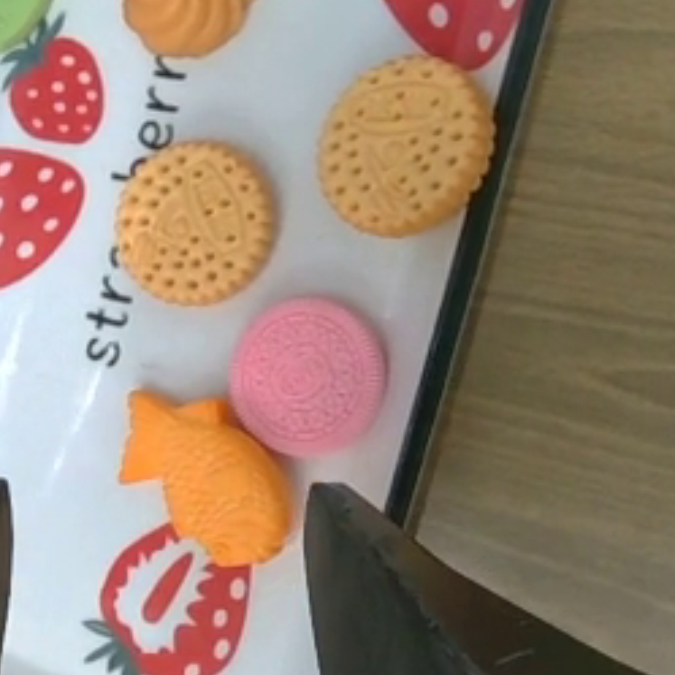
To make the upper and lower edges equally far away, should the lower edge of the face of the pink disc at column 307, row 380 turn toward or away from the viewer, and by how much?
turn it 2° away from the viewer
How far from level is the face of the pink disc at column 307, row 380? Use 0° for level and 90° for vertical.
3°
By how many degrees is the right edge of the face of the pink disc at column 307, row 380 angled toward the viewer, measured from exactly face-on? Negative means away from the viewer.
17
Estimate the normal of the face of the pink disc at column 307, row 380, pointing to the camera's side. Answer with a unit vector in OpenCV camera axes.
[-0.27, -0.07, -0.96]
